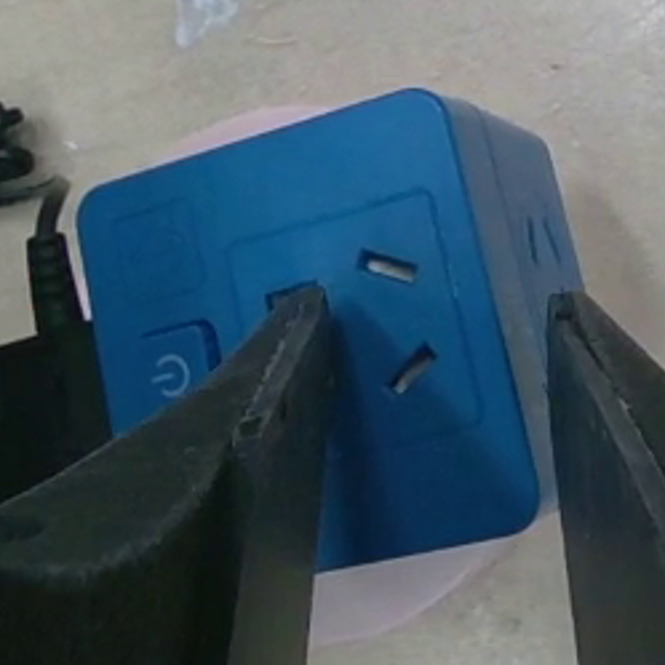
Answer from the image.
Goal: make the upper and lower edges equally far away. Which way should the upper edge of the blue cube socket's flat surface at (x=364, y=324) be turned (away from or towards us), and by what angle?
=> Turn it 4° away from us.
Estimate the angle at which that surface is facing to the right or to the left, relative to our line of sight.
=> 23° left.
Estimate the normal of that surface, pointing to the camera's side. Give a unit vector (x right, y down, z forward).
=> (-0.41, 0.07, -0.91)
